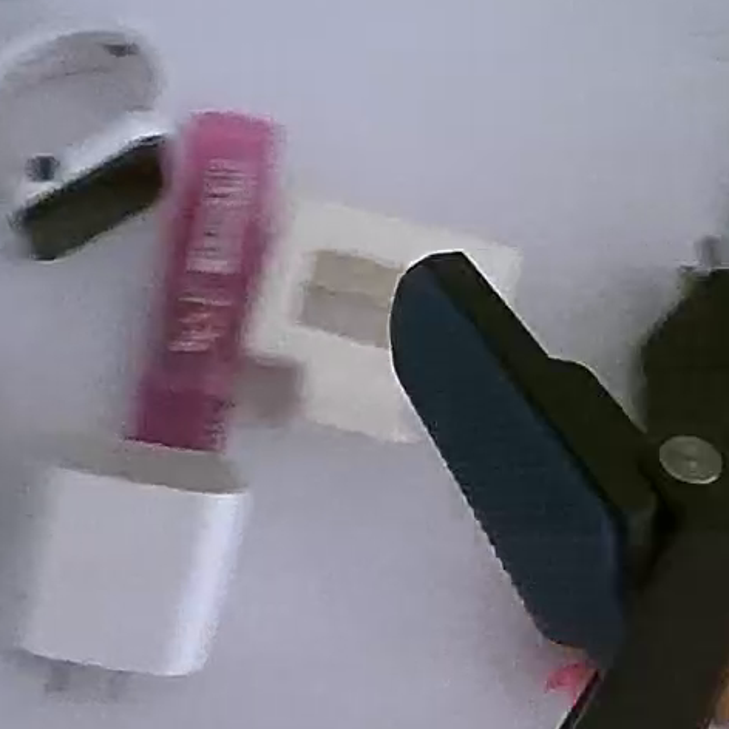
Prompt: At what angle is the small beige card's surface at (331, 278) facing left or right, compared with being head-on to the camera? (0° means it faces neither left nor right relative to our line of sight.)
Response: right by 13°

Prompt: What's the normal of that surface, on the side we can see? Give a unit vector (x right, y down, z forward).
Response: (0.25, 0.17, -0.95)

